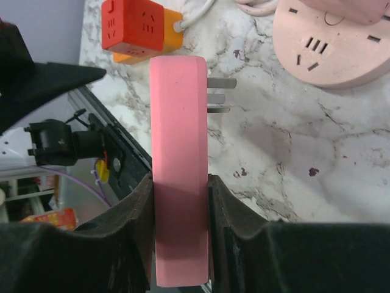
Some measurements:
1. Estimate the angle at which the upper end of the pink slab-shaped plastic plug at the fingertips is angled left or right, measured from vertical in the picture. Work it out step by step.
Ends: upper <177, 56>; lower <185, 286>
Result: 2° left.
